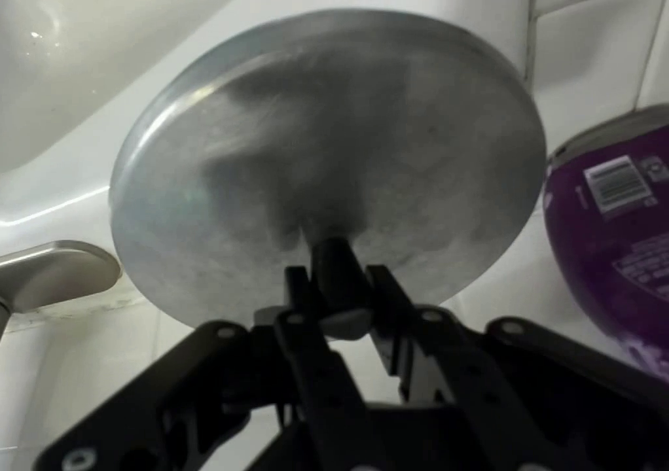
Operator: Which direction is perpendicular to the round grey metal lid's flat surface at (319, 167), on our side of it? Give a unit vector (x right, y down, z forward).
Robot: x=0.17, y=0.68, z=-0.71
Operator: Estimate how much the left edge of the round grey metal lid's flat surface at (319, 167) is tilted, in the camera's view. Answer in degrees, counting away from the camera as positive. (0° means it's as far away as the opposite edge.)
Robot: -11
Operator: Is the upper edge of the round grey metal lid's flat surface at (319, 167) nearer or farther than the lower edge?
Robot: Nearer.
